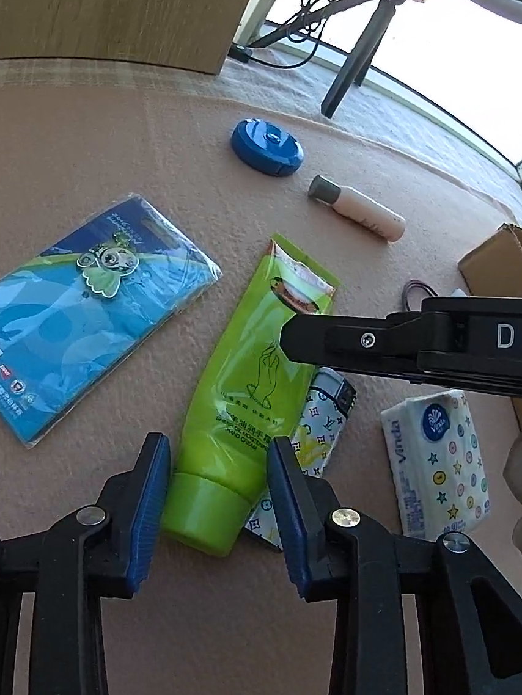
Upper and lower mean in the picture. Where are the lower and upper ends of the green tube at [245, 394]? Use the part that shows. [188, 545] and [298, 241]
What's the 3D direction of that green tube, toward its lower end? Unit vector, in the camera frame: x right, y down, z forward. [-0.26, 0.74, -0.61]
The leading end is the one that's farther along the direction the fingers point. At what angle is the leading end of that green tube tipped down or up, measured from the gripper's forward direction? 37 degrees up
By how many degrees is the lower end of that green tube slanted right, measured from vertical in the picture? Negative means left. -20
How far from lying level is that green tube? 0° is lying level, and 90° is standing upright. 5 degrees
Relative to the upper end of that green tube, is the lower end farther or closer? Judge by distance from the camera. closer
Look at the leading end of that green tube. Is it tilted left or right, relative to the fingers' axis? right
